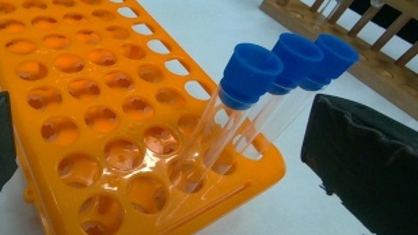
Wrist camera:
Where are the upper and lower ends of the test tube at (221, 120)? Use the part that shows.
(265, 49) and (178, 189)

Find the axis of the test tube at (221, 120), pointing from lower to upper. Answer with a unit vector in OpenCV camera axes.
(0.33, -0.59, -0.73)

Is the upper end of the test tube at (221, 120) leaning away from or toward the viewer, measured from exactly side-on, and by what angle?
toward the viewer by 51 degrees

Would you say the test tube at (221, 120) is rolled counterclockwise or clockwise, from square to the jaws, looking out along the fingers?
clockwise

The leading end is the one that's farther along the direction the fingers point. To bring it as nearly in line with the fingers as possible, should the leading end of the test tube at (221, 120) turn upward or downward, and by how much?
turn it upward by 59 degrees

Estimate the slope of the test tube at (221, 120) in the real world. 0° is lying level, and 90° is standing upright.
85 degrees

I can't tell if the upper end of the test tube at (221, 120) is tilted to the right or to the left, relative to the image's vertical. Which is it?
to the right

